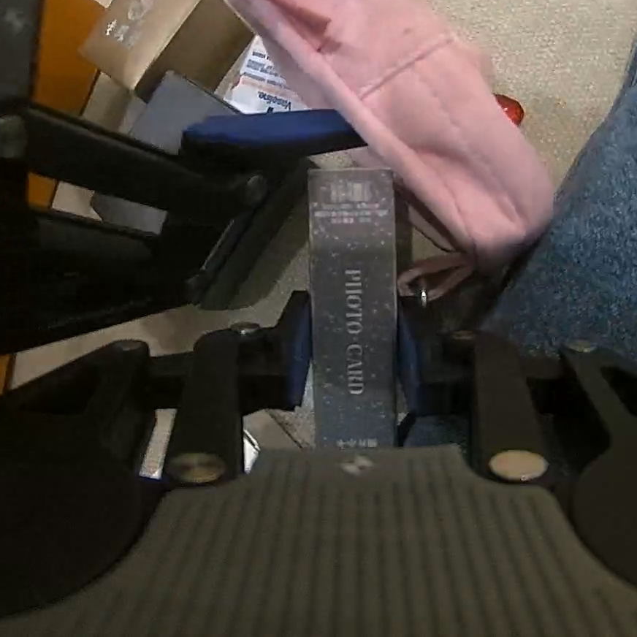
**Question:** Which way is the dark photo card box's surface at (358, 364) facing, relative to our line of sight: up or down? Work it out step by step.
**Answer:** Normal (right, down, forward): (-0.03, 0.11, -0.99)
Result: down

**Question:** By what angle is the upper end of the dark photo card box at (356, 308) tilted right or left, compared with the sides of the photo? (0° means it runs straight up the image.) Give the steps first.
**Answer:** Ends: upper (360, 168); lower (352, 448)
Result: right by 2 deg

